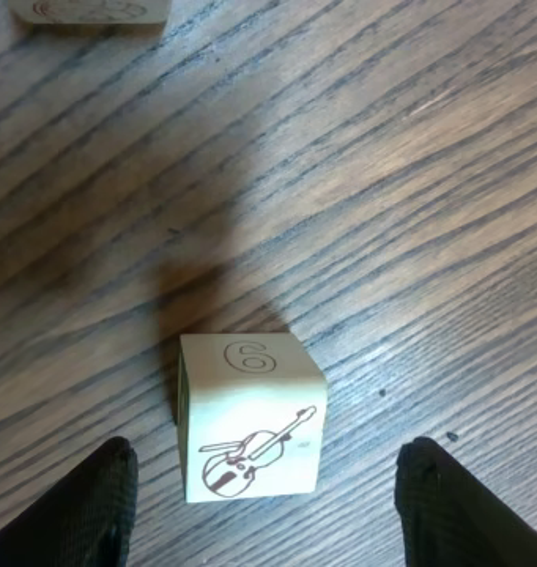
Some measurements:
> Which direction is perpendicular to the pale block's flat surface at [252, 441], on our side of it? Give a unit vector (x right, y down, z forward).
x=0.24, y=0.31, z=-0.92
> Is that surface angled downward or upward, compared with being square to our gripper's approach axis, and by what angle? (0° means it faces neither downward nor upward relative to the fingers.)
8 deg up
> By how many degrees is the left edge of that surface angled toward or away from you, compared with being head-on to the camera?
15 deg toward
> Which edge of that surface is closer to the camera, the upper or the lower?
Upper
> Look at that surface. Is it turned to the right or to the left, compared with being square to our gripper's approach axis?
Right
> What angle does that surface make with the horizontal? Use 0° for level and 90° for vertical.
2 deg
